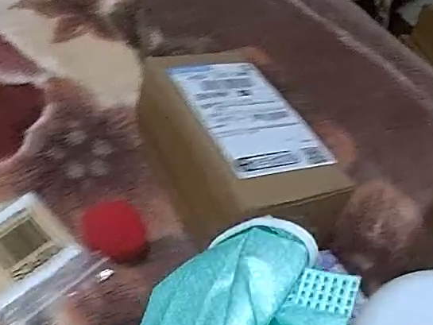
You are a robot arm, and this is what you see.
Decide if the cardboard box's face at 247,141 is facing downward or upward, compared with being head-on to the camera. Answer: up
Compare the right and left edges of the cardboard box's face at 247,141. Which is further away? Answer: right
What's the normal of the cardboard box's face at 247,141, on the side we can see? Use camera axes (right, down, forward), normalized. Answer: x=0.17, y=-0.73, z=-0.66
